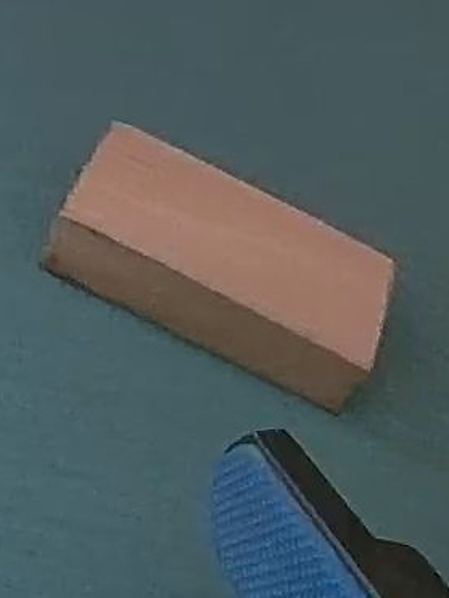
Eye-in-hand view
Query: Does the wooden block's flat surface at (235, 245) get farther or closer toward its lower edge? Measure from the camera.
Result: closer
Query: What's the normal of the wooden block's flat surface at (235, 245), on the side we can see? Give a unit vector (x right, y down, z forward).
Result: (0.32, -0.53, -0.78)
